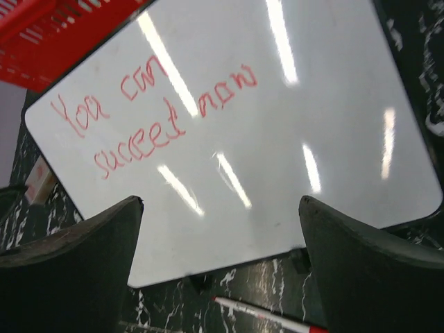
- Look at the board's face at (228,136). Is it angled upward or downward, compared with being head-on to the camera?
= Downward.
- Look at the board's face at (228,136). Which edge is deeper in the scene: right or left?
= The left edge.
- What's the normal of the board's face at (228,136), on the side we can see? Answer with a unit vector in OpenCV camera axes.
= (-0.30, 0.34, -0.89)
